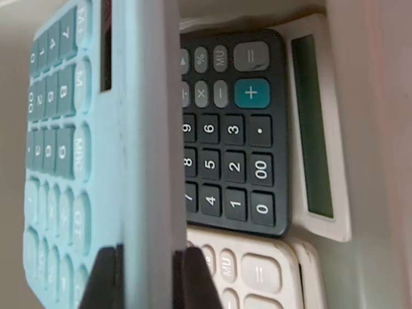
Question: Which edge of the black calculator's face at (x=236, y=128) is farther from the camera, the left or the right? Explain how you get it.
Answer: Normal (right, down, forward): x=-0.45, y=0.14, z=-0.88
Result: left

